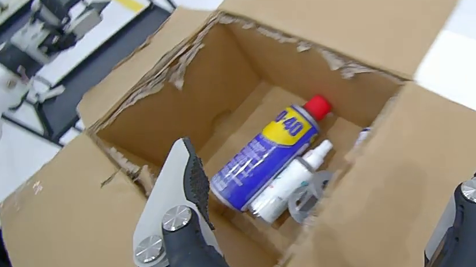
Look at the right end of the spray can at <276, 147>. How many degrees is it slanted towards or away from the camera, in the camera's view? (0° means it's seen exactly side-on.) 4° towards
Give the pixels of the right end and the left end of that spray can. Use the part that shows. <326, 100> and <219, 200>
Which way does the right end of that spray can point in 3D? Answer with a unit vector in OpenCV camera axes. x=0.72, y=-0.69, z=-0.11
